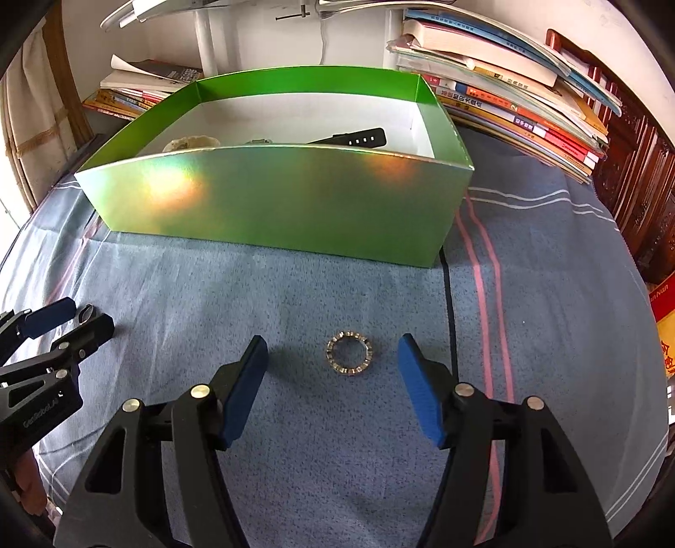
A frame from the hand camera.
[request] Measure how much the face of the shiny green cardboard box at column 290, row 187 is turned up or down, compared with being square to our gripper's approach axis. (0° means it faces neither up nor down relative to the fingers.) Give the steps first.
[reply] Normal (right, down, forward): [-0.15, 0.83, -0.54]
Fingers: [-0.02, -0.26, 0.97]
Result: 42° down
